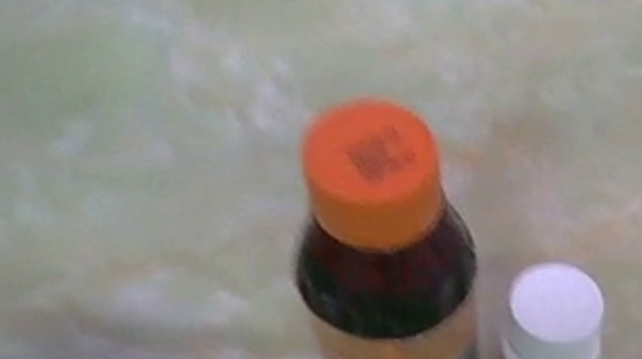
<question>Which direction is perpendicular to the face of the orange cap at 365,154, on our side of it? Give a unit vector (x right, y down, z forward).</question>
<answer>(-0.12, -0.59, -0.80)</answer>
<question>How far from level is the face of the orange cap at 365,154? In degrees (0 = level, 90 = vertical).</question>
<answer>6°</answer>
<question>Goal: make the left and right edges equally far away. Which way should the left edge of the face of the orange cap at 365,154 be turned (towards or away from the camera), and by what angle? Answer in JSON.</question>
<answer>{"turn": "towards", "degrees": 6}</answer>
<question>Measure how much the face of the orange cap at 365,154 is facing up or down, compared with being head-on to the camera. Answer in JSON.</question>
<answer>{"direction": "up", "degrees": 38}</answer>
